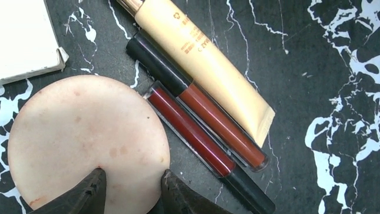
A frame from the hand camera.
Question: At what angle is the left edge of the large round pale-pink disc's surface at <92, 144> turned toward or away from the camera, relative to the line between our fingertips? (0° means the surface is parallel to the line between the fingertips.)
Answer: Toward by 2°

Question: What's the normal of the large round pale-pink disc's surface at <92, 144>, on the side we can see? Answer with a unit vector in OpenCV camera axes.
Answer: [0.23, 0.04, -0.97]

